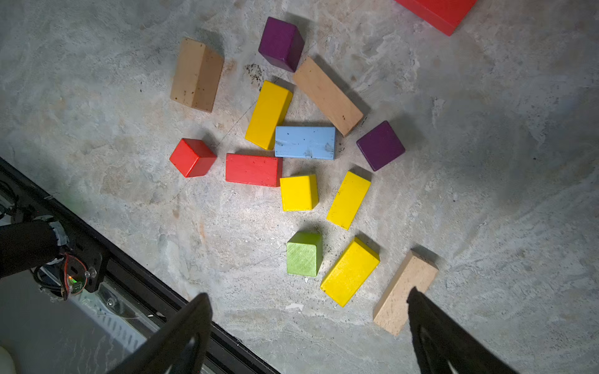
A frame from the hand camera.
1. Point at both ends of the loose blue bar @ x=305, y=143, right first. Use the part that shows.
x=336, y=144 and x=274, y=141
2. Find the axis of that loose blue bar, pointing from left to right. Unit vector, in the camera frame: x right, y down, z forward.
[0.97, 0.09, -0.23]
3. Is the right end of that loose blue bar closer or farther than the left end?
Closer.
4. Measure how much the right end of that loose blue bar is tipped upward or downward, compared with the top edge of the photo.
3 degrees down.
